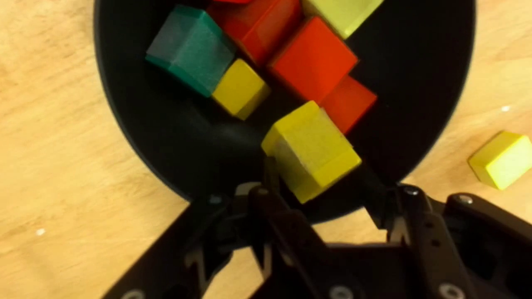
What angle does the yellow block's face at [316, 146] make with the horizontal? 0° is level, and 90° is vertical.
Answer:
39 degrees
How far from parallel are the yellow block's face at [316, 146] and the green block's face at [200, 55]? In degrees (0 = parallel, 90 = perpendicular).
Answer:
57 degrees
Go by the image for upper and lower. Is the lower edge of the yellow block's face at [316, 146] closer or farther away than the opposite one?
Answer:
closer
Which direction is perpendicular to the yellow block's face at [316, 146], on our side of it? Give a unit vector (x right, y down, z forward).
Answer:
x=0.07, y=-0.37, z=-0.92
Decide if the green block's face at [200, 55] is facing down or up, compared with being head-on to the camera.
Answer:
down
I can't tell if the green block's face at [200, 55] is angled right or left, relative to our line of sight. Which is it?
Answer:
right
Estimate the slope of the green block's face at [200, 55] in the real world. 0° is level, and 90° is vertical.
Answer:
31 degrees
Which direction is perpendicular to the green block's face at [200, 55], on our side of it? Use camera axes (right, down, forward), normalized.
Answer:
x=0.62, y=0.37, z=-0.69
